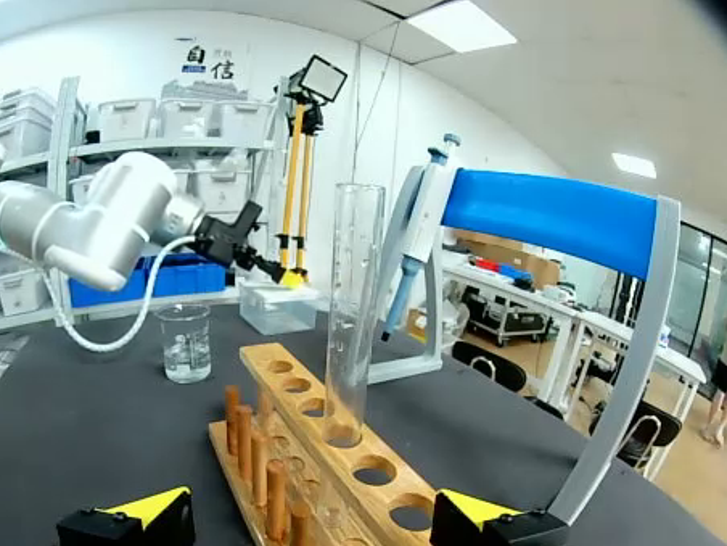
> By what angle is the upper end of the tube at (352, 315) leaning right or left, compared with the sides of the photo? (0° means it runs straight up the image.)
right by 4°
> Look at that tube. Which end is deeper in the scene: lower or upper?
the lower end
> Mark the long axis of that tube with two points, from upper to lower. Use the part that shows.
(358, 184) and (342, 446)
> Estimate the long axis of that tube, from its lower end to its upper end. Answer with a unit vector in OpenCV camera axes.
(0.07, -0.98, -0.20)
